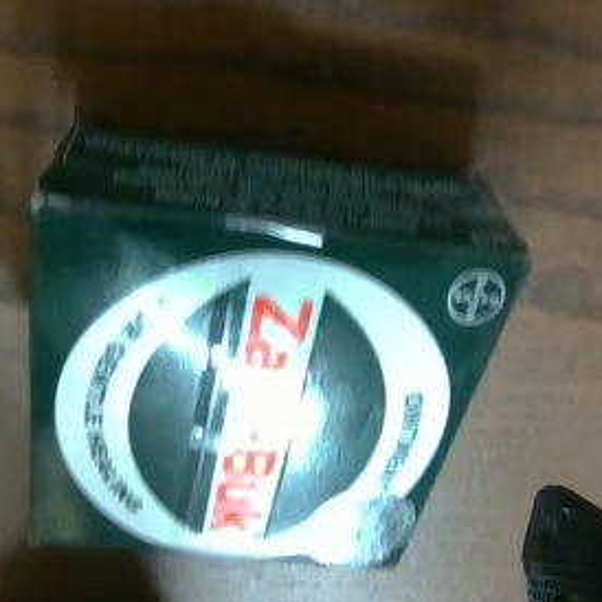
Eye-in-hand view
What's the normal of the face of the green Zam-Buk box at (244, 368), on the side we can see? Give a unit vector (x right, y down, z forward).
x=0.12, y=0.50, z=-0.86
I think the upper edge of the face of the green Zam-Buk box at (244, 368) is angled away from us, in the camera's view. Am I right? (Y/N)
N
